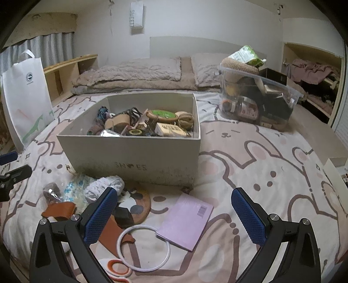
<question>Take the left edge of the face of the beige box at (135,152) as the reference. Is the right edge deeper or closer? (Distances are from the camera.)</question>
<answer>closer</answer>
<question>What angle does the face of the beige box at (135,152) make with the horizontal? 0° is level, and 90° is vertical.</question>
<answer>88°</answer>
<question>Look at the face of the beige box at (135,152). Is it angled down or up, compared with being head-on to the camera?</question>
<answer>down</answer>
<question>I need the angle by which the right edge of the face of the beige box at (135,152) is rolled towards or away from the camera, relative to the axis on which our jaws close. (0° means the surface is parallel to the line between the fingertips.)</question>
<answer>towards by 5°</answer>
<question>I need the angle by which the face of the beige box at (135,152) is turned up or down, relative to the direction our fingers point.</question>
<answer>down by 23°</answer>
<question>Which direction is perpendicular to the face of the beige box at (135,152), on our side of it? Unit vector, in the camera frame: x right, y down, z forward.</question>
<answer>(-0.09, 0.57, -0.82)</answer>
